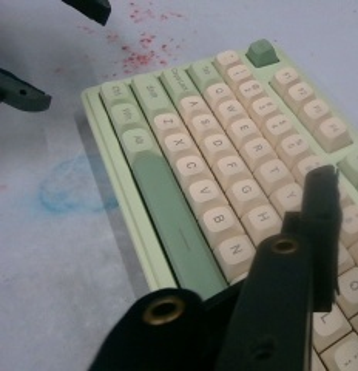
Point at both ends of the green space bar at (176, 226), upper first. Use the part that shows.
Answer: (143, 152) and (208, 297)
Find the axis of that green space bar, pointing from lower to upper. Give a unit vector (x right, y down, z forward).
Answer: (-0.32, -0.71, 0.63)
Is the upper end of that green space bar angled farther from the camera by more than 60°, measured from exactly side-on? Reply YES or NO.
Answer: NO
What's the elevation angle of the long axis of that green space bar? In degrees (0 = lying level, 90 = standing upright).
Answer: 0°.
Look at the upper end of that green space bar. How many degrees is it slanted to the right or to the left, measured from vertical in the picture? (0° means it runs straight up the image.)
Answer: Left by 24°.
